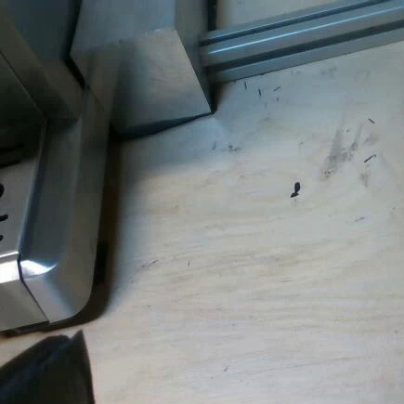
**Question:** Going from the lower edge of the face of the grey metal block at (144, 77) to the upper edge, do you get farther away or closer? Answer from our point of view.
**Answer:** closer

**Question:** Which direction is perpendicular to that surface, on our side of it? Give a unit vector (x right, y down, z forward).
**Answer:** [0.04, 0.74, -0.67]

